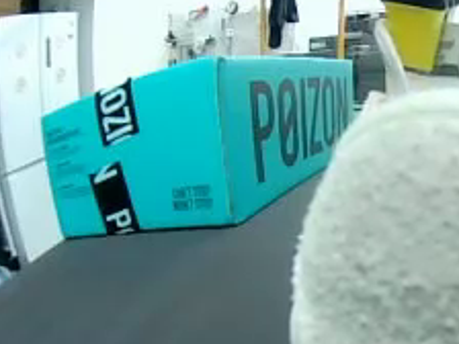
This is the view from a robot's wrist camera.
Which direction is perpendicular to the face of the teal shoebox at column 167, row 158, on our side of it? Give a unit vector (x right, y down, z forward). x=-0.49, y=0.24, z=-0.84
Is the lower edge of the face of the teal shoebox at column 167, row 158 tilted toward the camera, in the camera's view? No.
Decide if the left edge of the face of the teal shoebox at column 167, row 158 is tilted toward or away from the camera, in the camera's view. Away.
